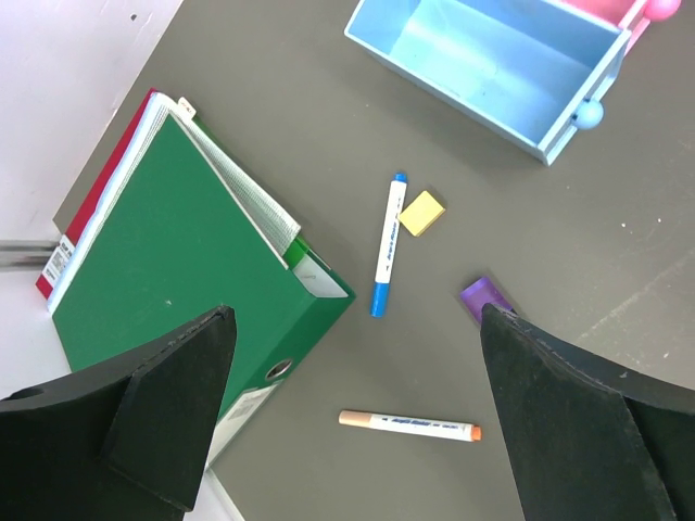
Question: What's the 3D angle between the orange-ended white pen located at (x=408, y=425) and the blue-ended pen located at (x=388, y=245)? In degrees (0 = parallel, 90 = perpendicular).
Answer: 77 deg

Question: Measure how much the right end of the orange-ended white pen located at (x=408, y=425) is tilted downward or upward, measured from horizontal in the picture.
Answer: 7 deg down

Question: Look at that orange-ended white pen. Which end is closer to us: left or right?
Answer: right

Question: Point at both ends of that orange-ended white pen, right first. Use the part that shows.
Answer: (x=481, y=434) and (x=339, y=417)

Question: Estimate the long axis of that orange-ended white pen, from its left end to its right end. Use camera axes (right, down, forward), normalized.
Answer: [0.90, -0.04, -0.43]

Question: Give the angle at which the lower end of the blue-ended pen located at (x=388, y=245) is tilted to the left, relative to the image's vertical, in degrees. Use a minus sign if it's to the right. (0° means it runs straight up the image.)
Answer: 10

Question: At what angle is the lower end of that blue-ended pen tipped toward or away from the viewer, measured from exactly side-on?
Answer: 1 deg away

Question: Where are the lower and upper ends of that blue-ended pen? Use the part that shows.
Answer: (x=375, y=317) and (x=400, y=172)

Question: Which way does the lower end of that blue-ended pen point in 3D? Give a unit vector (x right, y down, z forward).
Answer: [-0.17, 0.98, 0.07]

